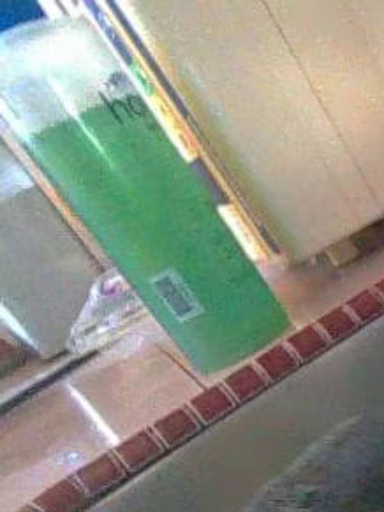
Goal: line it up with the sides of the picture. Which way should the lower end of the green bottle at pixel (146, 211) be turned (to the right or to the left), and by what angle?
turn it 35° to the left
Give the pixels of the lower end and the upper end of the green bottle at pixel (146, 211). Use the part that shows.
(245, 355) and (17, 27)
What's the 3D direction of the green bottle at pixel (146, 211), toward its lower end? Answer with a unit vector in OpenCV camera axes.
x=0.51, y=0.86, z=0.05
